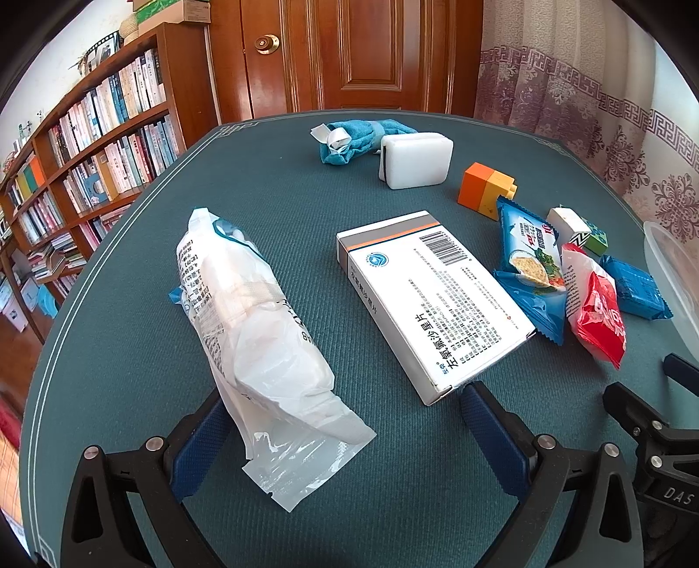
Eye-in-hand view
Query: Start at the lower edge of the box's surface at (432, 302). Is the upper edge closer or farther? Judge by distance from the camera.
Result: farther
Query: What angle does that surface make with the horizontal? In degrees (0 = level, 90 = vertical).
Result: 1°
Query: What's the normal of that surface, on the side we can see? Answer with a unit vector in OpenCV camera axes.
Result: [-0.02, -0.66, -0.75]
